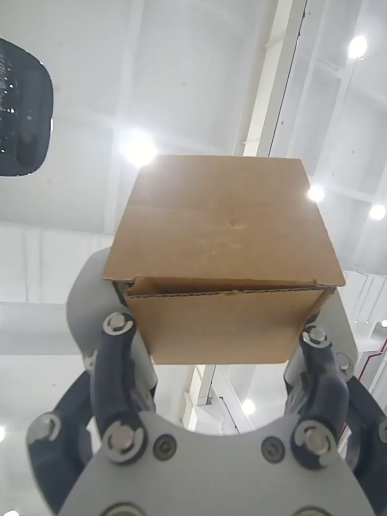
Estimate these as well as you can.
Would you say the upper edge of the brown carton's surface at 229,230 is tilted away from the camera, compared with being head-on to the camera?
yes
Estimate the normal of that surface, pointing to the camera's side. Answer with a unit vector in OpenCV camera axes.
x=-0.05, y=-0.59, z=-0.81
